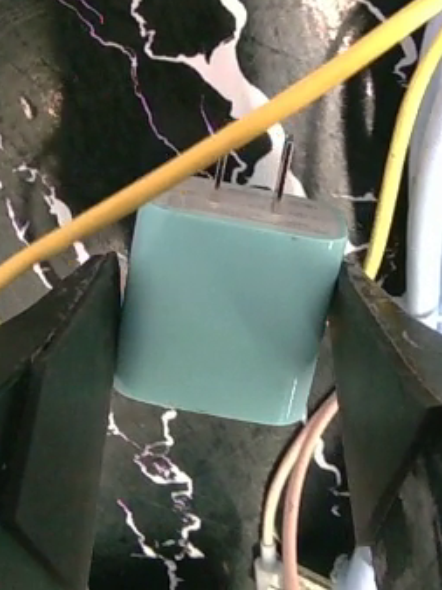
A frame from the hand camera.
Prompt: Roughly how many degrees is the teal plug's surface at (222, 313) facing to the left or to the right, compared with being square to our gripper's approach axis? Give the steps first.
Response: Normal (right, down, forward): x=-0.05, y=0.36, z=-0.93
Fingers: x=0.02, y=-0.86, z=0.52
Result: 2° left

